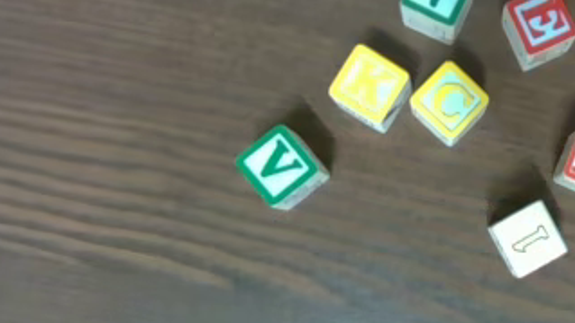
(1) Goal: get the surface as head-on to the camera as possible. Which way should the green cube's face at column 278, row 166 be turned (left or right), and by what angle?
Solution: Turn it right by 16 degrees.
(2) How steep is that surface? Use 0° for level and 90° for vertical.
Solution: 1 degree.
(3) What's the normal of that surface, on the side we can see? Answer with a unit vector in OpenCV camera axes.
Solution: x=-0.25, y=-0.10, z=-0.96
